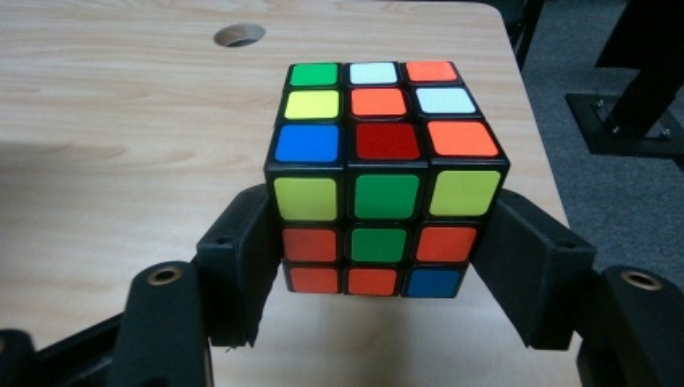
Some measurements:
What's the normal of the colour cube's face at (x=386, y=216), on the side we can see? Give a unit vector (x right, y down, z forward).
(-0.01, 0.61, -0.79)
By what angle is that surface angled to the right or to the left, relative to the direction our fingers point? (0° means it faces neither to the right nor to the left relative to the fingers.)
to the left by 1 deg
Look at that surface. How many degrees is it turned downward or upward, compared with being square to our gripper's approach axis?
downward by 20 deg
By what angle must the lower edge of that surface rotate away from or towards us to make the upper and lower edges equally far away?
turn it towards us by 42 deg
